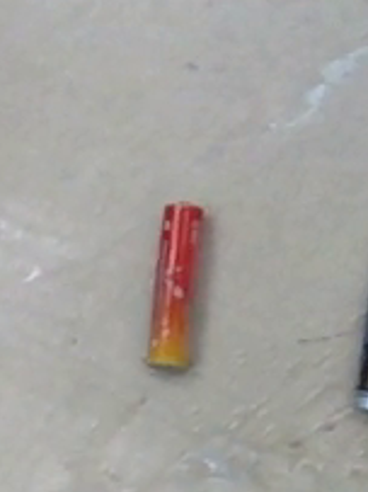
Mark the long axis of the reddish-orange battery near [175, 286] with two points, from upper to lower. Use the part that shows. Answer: [182, 203] and [167, 368]
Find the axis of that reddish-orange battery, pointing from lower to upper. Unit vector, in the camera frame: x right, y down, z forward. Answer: x=0.08, y=-0.99, z=0.14
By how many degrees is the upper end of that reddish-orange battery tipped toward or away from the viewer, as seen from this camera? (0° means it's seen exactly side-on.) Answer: 6° away from the viewer.
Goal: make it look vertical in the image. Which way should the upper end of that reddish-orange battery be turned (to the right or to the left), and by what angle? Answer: Turn it 5° to the left.
